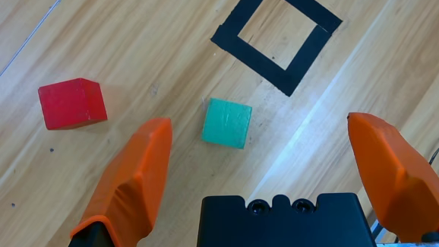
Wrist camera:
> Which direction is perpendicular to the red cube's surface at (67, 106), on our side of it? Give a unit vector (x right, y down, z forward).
x=-0.04, y=0.01, z=-1.00
